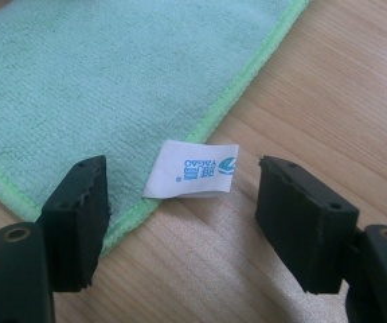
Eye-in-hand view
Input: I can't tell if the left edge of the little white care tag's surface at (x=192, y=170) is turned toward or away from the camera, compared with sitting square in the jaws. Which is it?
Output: away
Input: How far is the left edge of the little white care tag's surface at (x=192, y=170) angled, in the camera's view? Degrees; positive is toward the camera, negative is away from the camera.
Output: -2
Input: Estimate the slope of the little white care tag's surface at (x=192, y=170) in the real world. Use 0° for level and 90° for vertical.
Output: 8 deg
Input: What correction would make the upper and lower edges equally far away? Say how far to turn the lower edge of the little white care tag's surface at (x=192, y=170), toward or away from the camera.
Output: turn it away from the camera by 19 deg
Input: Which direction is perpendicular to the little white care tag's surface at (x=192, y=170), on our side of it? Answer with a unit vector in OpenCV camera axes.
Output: [-0.03, -0.35, -0.94]
